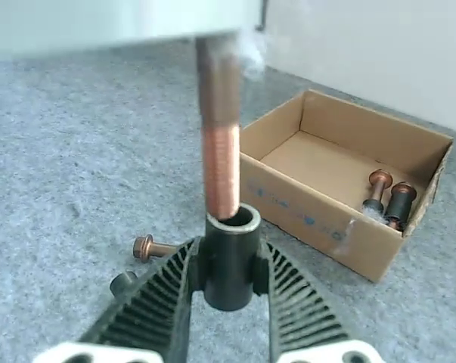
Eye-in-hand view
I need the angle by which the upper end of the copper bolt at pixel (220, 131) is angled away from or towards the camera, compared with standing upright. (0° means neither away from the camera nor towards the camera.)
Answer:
Towards by 1 degree.
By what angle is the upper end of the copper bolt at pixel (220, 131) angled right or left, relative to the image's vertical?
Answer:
Left by 2 degrees.
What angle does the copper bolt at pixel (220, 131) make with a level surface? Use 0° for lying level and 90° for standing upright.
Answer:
89 degrees.
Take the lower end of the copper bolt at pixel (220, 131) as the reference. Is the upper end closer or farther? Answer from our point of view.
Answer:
Closer.
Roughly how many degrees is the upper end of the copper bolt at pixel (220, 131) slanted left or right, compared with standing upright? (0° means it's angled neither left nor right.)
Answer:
Left by 1 degree.
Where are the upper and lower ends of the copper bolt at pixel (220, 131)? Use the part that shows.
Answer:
(216, 34) and (223, 219)
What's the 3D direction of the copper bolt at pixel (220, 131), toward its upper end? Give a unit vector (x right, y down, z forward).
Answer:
x=-0.02, y=-0.77, z=-0.64
